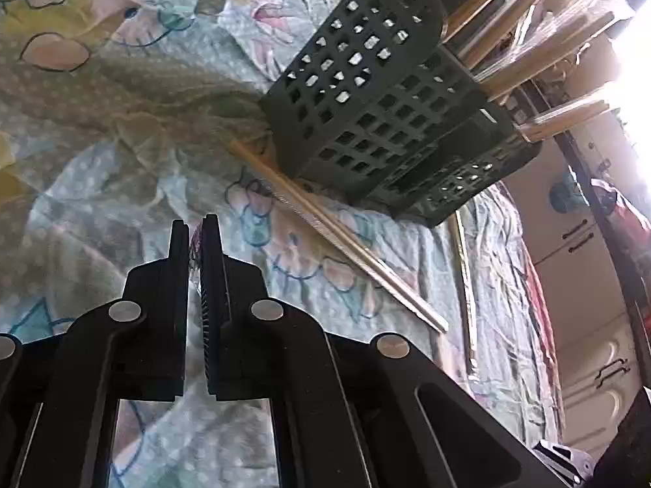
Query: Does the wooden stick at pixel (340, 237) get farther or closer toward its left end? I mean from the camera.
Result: closer
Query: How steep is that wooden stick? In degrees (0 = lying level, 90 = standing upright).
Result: 1 degree
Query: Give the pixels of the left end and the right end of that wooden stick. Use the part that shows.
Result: (230, 143) and (446, 331)
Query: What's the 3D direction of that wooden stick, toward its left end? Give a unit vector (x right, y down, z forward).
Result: x=-0.67, y=-0.57, z=-0.47
